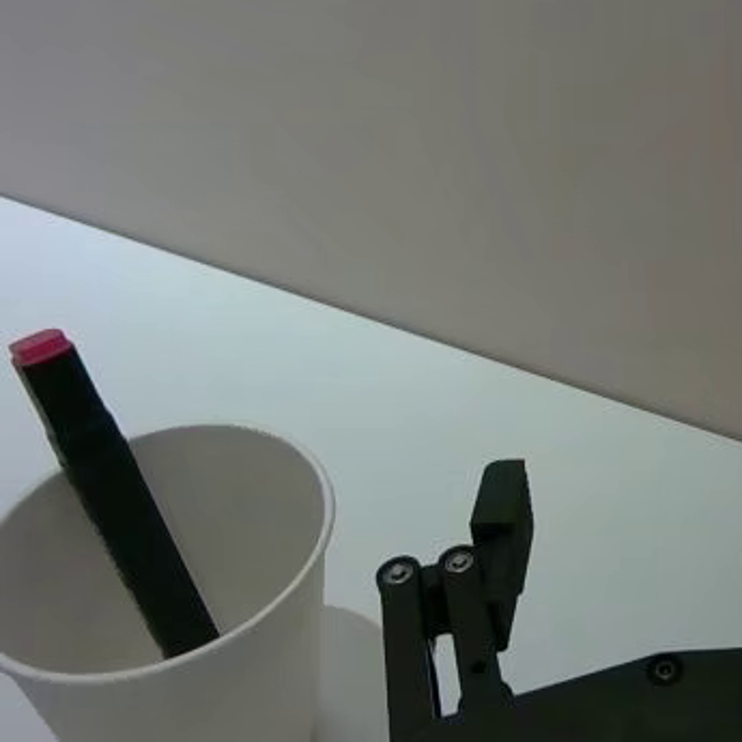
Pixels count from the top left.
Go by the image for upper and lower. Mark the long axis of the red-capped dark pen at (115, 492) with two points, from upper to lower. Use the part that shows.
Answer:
(35, 334) and (195, 650)
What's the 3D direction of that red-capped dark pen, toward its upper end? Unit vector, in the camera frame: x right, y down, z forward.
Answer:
(-0.34, -0.88, -0.35)
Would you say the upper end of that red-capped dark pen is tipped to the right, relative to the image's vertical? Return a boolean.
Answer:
False
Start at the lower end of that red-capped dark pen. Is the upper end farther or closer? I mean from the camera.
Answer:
Closer.
